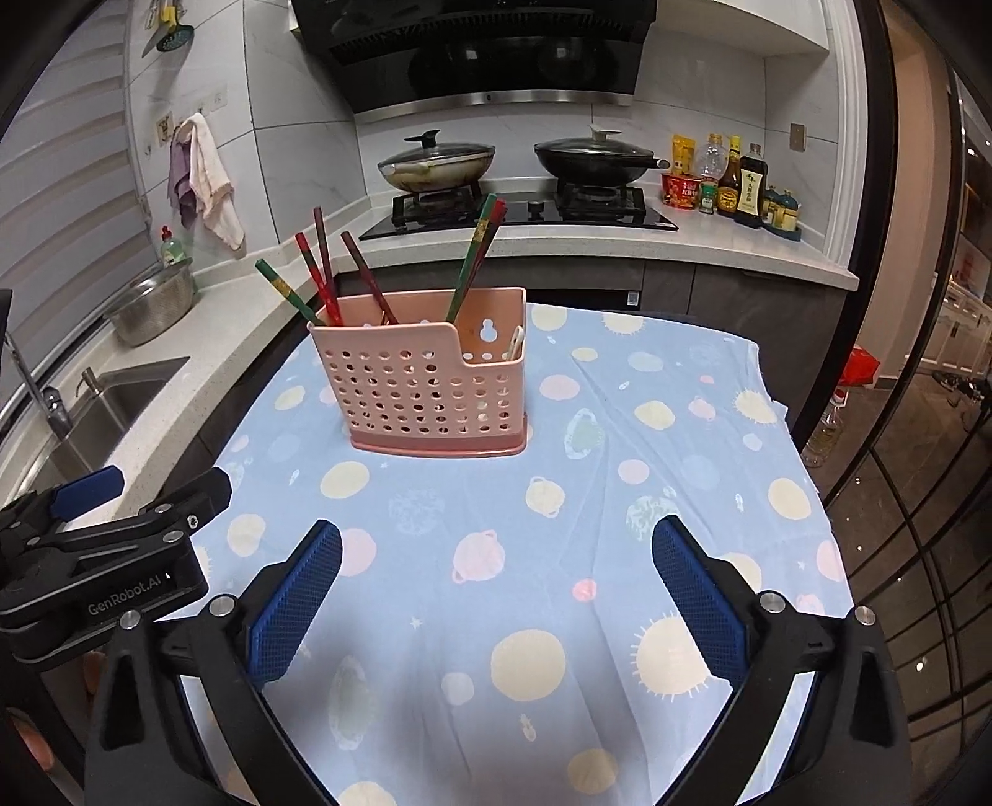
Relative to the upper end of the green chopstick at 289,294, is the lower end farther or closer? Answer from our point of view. farther
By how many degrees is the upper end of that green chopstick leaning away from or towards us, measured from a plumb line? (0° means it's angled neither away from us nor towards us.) towards us by 4°
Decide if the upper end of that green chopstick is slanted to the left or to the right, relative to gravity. to the left
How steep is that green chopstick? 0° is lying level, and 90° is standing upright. 66°
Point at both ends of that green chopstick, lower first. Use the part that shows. 322,328 and 257,260
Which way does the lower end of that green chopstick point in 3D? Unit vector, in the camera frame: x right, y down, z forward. x=0.35, y=0.50, z=0.79
